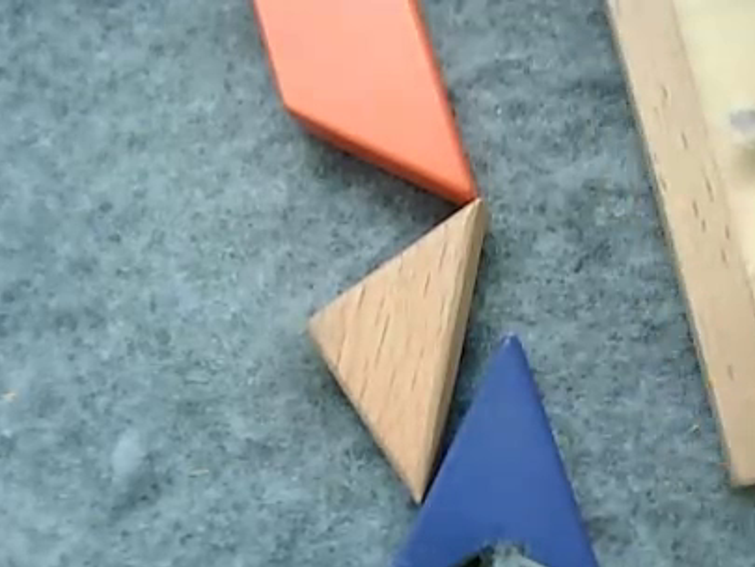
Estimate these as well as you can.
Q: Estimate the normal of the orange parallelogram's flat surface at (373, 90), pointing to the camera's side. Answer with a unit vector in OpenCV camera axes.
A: x=-0.32, y=-0.22, z=-0.92
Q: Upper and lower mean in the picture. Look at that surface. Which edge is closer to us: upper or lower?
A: Lower.
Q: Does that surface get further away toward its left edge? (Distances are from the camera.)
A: Yep.
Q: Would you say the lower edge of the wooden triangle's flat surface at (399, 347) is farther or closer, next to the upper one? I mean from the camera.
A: Closer.
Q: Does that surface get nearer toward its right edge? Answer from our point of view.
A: Yep.
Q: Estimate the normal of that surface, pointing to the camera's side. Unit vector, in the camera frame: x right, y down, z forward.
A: x=-0.30, y=-0.24, z=-0.92
